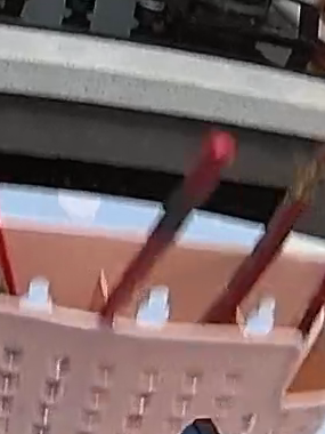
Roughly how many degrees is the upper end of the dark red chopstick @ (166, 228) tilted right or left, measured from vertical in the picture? 35° right.
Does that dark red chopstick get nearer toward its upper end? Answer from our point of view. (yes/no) Yes.
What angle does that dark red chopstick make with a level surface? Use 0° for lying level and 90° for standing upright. 70°.
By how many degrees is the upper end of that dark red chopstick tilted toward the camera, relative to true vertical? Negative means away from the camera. 16
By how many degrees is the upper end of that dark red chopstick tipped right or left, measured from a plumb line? 12° right.
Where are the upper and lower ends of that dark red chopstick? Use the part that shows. (230, 136) and (101, 320)
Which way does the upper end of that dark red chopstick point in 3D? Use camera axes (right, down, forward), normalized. [0.40, -0.59, -0.70]
